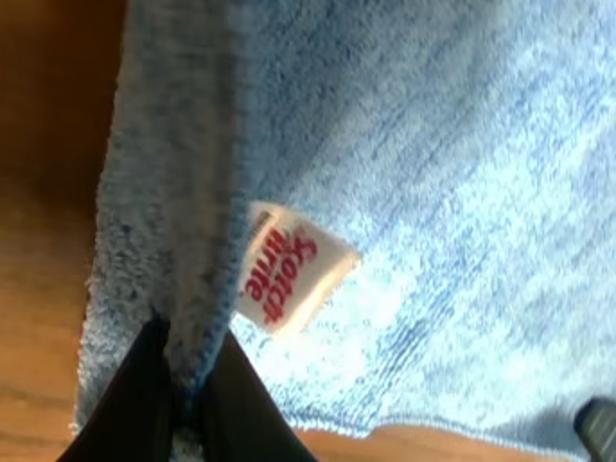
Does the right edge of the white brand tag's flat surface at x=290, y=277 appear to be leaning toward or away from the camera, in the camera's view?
away from the camera
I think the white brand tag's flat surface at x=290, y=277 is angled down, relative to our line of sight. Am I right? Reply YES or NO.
YES
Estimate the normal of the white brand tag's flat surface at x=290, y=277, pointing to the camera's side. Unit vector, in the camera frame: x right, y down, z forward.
[0.55, 0.49, -0.68]
